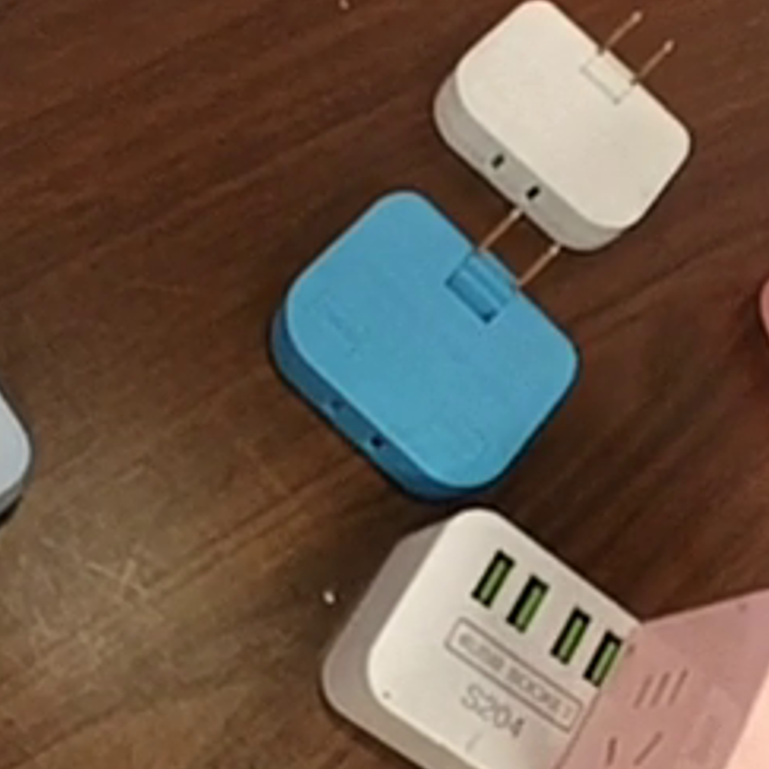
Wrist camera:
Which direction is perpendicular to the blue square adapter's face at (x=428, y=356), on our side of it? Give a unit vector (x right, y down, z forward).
x=0.34, y=-0.30, z=-0.89
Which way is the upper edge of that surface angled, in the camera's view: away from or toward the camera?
Away from the camera.
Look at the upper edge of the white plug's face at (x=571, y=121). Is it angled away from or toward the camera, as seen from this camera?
Away from the camera.
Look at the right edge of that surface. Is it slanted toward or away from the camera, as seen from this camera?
Away from the camera.
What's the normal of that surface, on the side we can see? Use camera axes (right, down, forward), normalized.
x=0.33, y=-0.29, z=-0.89
